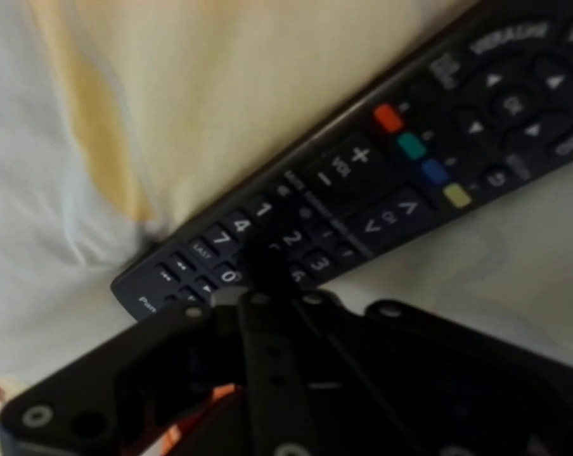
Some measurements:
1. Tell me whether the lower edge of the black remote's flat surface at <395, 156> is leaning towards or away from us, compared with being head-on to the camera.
Away.
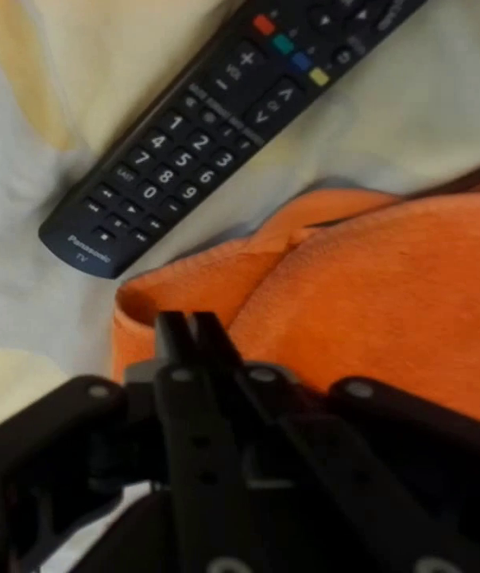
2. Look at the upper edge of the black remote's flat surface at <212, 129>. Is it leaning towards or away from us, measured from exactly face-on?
Towards.
